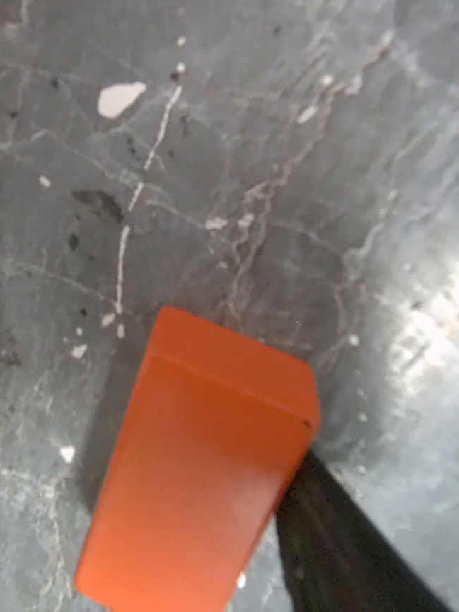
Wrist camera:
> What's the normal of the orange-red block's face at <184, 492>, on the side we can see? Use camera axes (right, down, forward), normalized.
[-0.08, 0.47, -0.88]
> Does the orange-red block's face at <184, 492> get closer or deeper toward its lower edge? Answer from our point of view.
deeper
